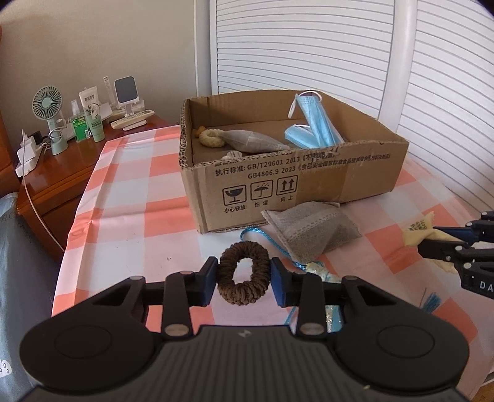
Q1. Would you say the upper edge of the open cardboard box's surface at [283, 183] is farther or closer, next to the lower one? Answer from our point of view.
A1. closer

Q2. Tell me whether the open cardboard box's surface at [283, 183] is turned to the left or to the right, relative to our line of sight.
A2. to the right

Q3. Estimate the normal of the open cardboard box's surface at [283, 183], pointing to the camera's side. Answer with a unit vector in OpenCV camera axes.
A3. x=0.26, y=0.62, z=-0.74

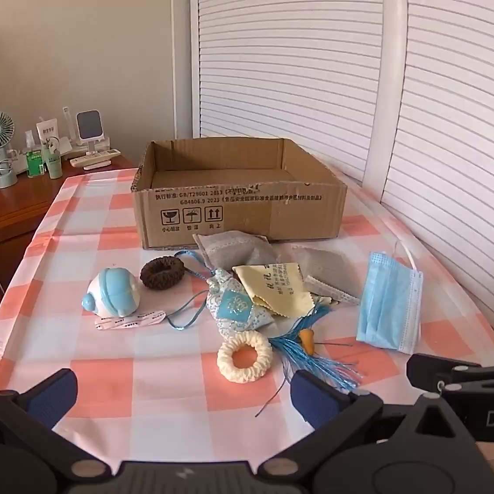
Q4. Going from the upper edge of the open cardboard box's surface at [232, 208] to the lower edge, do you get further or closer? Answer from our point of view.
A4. further

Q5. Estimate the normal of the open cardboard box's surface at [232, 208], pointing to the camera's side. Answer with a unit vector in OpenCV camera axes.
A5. x=0.20, y=0.54, z=-0.82

